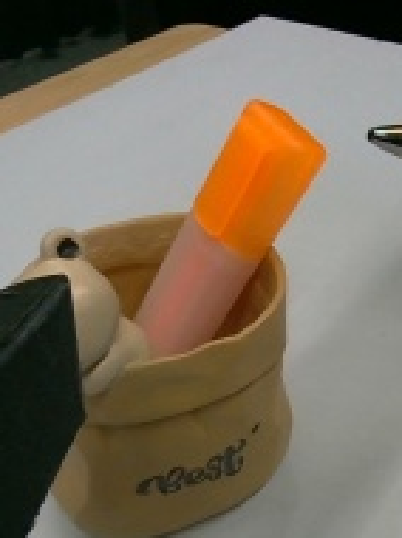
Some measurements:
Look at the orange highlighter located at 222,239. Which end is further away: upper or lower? lower
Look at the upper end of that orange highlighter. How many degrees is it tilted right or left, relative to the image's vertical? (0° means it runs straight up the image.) 30° right
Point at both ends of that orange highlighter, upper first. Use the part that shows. 293,117 and 154,355
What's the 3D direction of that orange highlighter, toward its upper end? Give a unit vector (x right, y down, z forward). x=0.45, y=-0.77, z=-0.46
